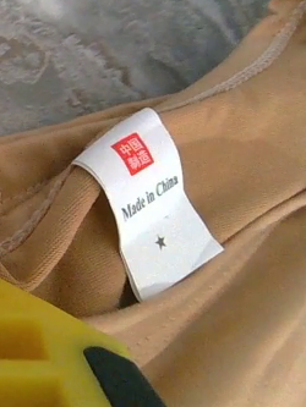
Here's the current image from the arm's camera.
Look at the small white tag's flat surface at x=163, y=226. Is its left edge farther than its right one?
nope
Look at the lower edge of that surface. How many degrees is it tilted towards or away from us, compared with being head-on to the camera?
away by 5°
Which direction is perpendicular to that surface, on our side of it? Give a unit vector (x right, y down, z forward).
x=0.70, y=0.03, z=-0.72
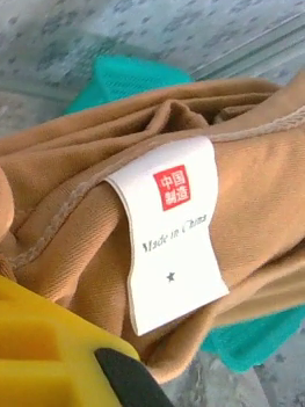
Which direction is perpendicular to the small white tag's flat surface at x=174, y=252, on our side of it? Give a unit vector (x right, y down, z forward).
x=0.70, y=0.22, z=-0.68
